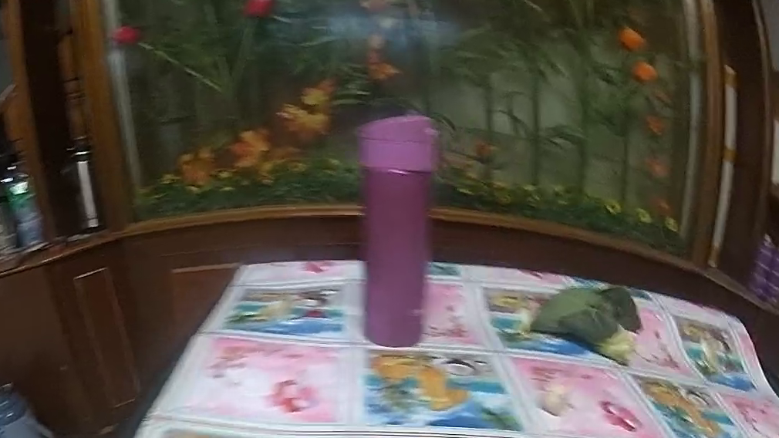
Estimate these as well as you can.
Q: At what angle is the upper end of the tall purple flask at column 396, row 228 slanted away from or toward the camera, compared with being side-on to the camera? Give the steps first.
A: Ends: upper column 394, row 113; lower column 393, row 346
Axis, lower to upper (right, down, forward): [0.02, -0.98, -0.21]
Result: 14° toward
